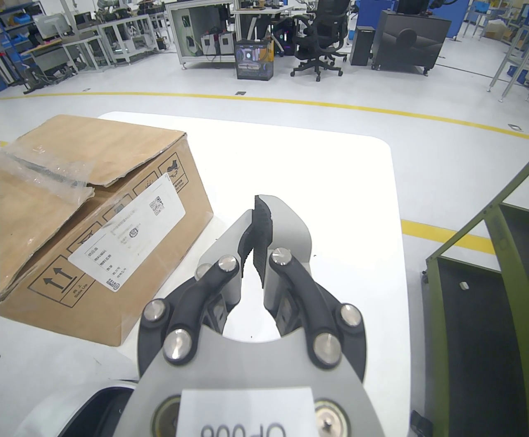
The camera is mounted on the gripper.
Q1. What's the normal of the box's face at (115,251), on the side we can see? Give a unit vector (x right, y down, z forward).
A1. (0.92, 0.28, -0.27)

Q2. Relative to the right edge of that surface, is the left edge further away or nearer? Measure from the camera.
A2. nearer

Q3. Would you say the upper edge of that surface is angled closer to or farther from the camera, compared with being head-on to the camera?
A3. closer

